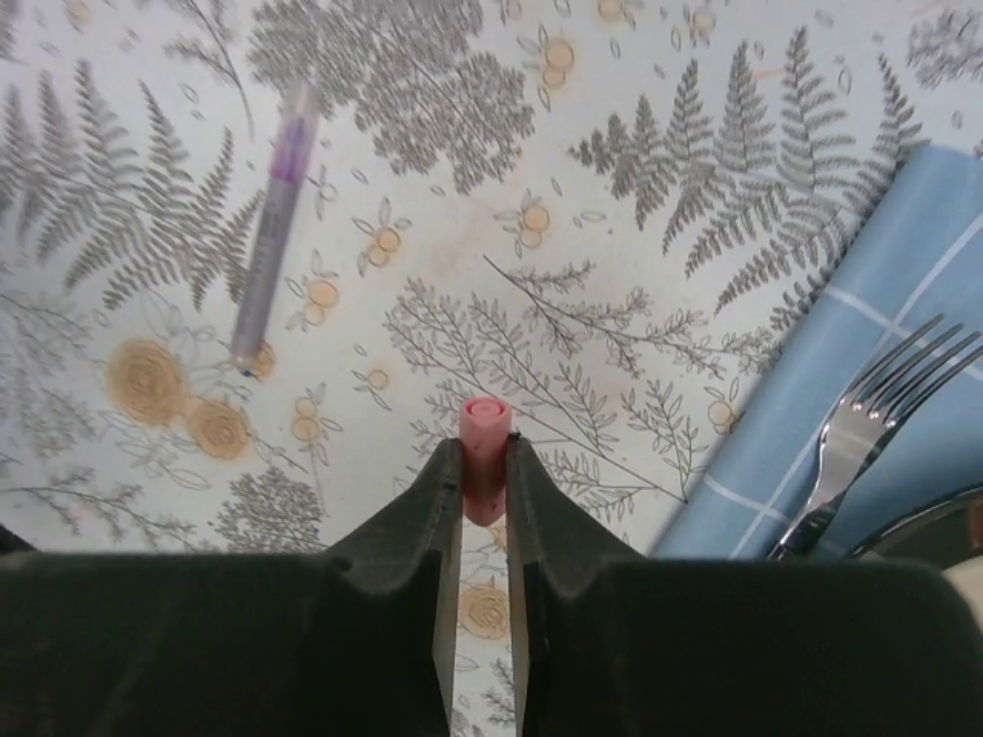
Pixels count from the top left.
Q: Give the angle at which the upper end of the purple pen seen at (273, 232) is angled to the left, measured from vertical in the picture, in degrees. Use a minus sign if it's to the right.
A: -14
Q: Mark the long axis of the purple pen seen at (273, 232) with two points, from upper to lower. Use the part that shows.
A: (309, 83) and (240, 372)
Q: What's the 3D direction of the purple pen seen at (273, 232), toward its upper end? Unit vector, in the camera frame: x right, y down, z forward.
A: x=0.31, y=-0.93, z=-0.21
